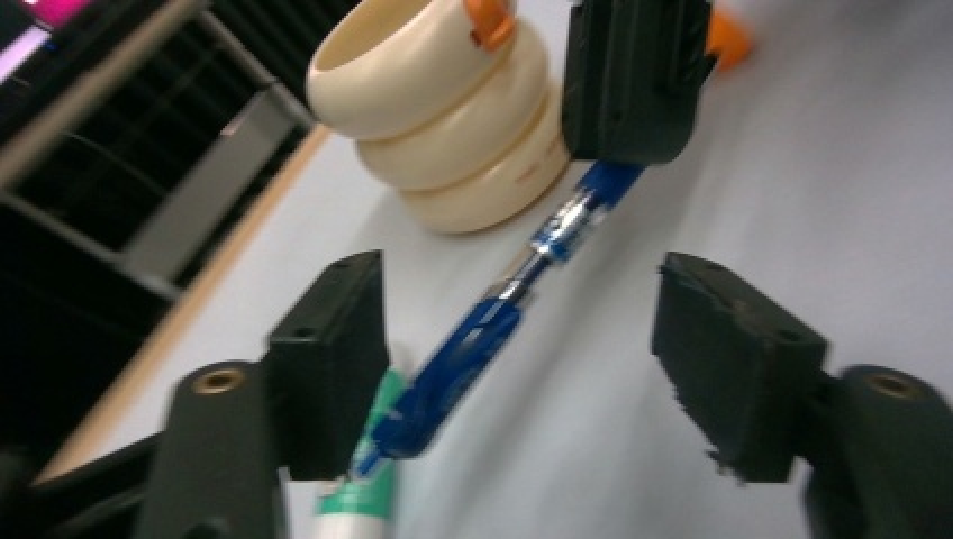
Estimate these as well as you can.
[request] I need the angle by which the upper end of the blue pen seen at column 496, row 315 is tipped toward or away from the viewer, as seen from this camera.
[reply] Away from the viewer by 3°
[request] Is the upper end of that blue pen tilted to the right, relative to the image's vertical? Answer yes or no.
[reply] Yes
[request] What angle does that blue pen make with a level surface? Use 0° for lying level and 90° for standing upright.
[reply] 3°
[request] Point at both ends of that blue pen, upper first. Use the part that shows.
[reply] column 624, row 154 and column 363, row 483
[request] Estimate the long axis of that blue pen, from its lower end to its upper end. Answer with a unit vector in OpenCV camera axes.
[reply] x=0.62, y=-0.78, z=0.09
